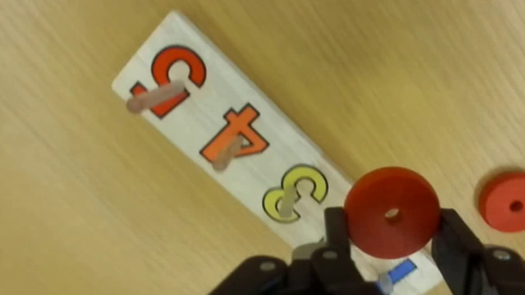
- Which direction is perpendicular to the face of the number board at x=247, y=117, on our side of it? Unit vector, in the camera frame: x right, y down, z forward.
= x=-0.15, y=0.31, z=-0.94
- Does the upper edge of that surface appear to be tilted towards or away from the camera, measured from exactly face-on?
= Towards.
